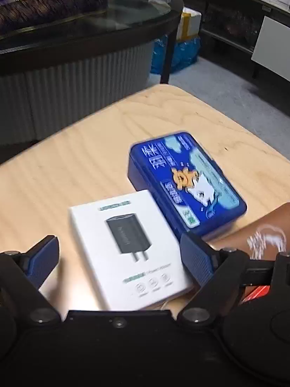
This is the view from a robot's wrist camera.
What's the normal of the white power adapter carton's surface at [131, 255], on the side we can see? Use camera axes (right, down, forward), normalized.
(0.15, -0.59, -0.79)
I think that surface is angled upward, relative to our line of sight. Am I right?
yes
